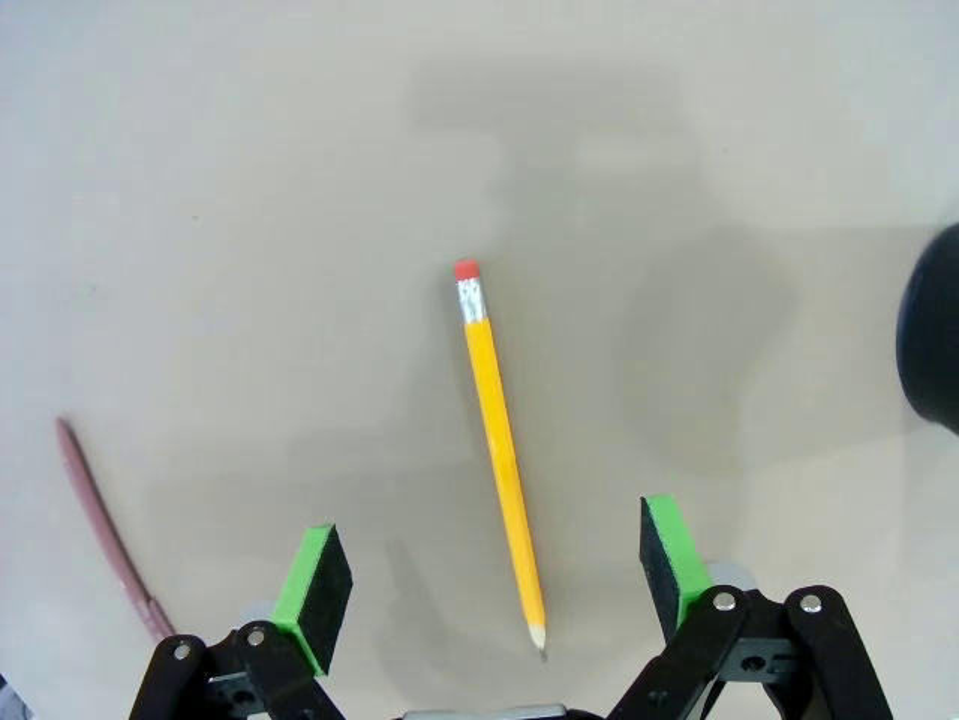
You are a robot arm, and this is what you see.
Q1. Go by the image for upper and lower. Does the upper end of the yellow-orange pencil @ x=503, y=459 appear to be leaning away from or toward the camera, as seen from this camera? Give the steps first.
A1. Ends: upper x=464, y=260; lower x=542, y=658
Axis, lower to upper (right, down, forward): (-0.19, -0.94, -0.28)
Result: Toward the camera

